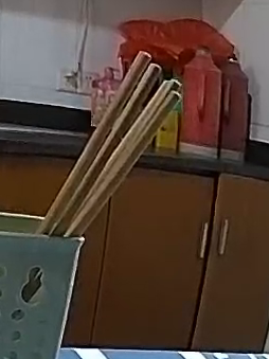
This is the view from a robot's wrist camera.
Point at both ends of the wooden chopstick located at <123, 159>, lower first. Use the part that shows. <67, 237> and <176, 81>
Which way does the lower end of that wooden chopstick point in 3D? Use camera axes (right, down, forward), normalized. (-0.59, 0.78, 0.22)
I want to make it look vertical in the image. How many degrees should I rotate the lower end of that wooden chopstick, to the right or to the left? turn it right by 35 deg
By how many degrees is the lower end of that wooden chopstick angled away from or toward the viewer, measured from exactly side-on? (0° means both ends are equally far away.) away by 12 deg
